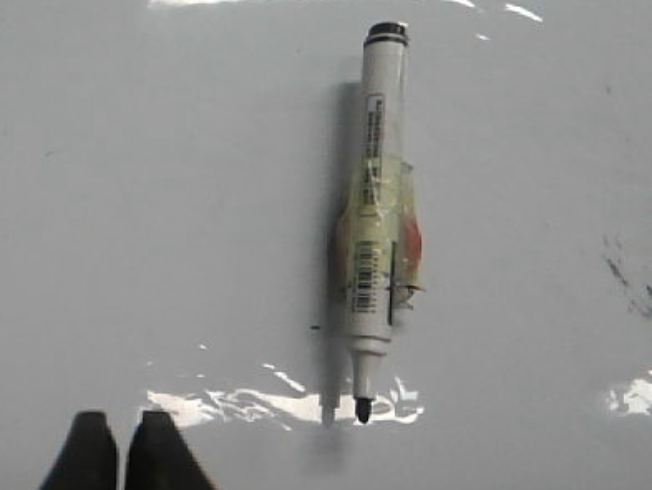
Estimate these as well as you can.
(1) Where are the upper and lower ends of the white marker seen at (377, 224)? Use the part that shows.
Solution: (389, 23) and (367, 421)
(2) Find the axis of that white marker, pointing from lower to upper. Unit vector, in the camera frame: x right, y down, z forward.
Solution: (0.06, -0.97, 0.22)
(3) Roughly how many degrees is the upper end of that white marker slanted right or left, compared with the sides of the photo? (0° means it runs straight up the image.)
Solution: Right by 3°.
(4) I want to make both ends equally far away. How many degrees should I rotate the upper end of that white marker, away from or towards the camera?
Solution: Turn it towards the camera by 15°.
